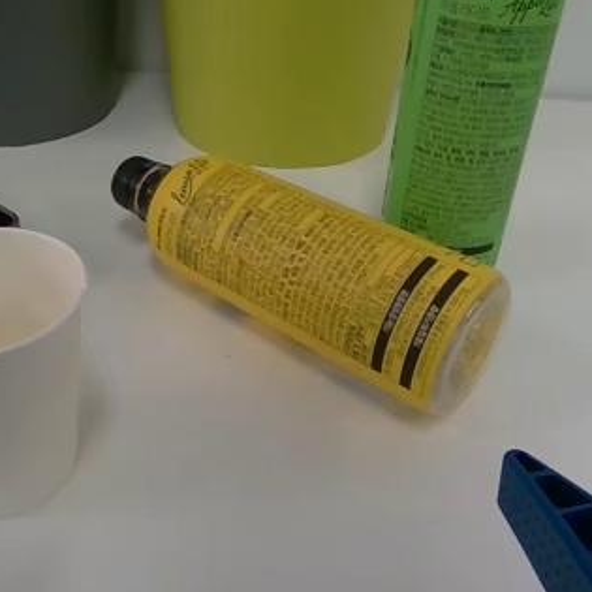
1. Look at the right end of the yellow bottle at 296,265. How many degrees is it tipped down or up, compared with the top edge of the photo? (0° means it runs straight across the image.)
down by 27 deg
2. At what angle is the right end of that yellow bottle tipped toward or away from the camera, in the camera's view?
toward by 31 deg
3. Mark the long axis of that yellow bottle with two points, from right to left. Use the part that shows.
484,361 and 115,174
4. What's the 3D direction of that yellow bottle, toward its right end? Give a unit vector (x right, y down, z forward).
(0.78, 0.42, -0.47)
